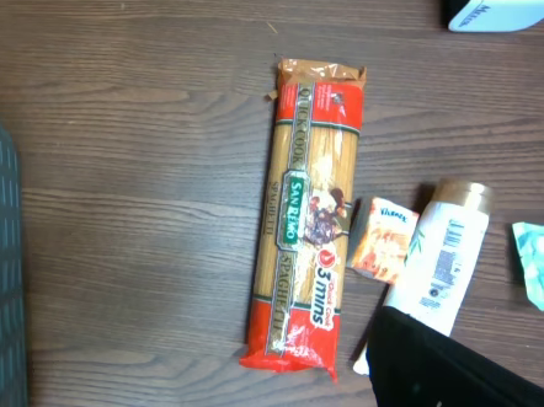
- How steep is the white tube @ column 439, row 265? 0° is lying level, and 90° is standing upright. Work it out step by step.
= Ends: upper column 459, row 205; lower column 419, row 325
Axis, lower to upper (right, down, forward): x=0.28, y=-0.96, z=-0.02
Up: x=0.24, y=-0.08, z=-0.97
Result: 10 degrees.
